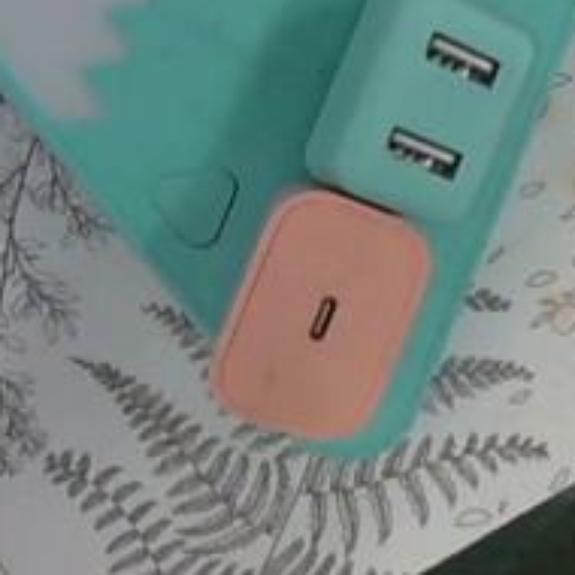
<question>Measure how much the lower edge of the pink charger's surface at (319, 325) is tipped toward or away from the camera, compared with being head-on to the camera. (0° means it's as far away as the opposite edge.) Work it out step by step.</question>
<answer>Normal (right, down, forward): x=-0.03, y=0.08, z=-1.00
Result: away by 6 degrees</answer>
